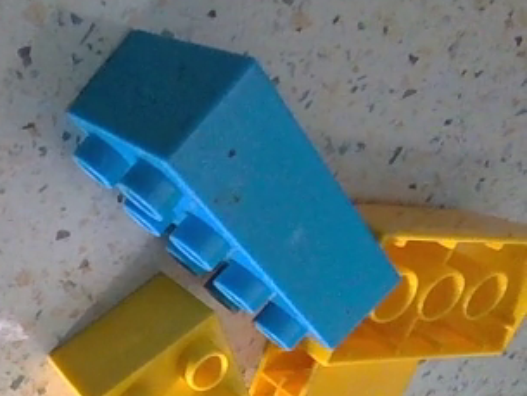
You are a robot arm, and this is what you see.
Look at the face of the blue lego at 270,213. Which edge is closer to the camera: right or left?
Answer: The left edge
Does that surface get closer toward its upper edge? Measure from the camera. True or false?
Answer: True
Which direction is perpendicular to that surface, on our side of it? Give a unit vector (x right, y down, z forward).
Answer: (0.64, 0.35, -0.68)
